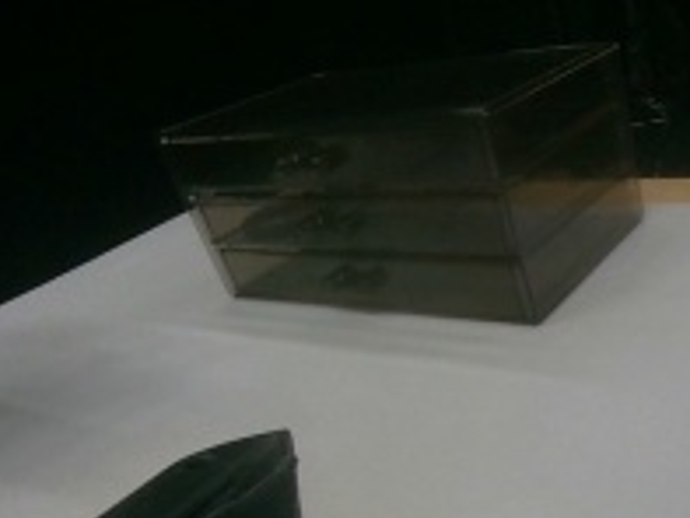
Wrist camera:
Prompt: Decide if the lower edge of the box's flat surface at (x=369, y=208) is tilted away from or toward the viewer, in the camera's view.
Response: Away from the viewer.

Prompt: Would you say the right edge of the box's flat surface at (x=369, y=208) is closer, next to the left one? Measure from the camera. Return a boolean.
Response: True

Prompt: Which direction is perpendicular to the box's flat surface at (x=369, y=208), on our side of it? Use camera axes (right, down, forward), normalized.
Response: x=-0.67, y=0.41, z=-0.62

